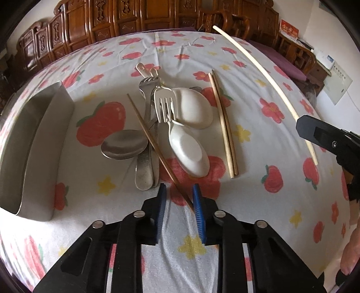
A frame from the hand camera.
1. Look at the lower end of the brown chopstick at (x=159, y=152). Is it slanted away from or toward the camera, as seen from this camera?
Toward the camera.
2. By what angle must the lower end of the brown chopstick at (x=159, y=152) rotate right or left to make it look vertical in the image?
Turn it 30 degrees left.
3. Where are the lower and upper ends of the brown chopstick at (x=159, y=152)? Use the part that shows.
(x=193, y=210) and (x=127, y=93)
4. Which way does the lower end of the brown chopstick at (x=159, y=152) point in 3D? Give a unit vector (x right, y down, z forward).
(0.51, 0.77, -0.37)
